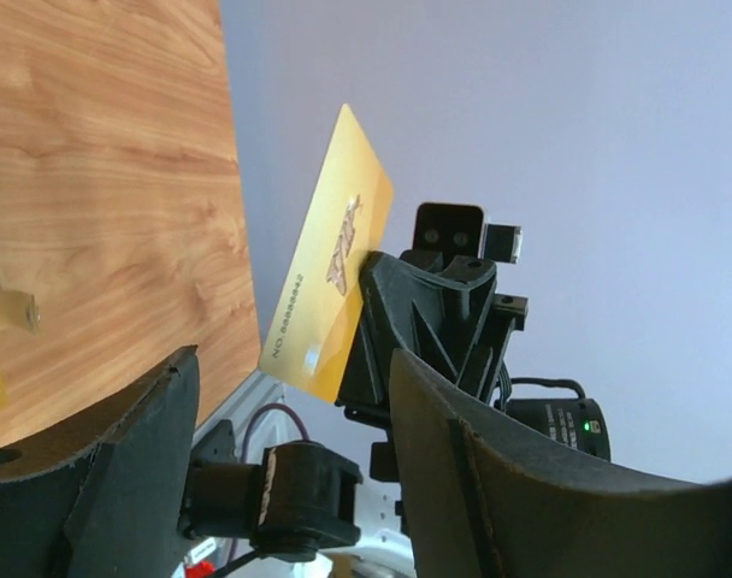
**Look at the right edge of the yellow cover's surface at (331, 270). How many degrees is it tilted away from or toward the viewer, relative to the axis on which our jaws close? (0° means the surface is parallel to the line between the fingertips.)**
57° away.

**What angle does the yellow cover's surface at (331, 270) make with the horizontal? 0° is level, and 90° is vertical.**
20°.

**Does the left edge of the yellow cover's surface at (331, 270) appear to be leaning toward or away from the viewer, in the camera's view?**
Toward.

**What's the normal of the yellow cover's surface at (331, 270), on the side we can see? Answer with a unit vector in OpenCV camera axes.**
[0.90, 0.15, -0.41]

